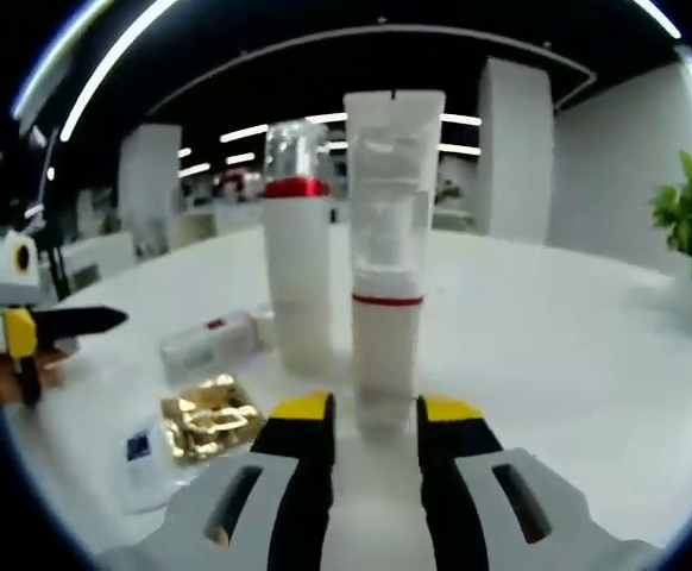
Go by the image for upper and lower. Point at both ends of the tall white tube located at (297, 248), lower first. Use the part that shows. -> (312, 374) and (296, 121)
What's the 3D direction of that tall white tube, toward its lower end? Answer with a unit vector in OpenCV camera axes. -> (0.04, 0.95, 0.30)
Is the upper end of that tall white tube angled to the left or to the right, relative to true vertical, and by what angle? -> Left by 1°
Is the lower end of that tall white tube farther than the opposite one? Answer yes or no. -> Yes
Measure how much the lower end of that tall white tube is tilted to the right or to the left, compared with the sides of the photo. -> Right by 4°
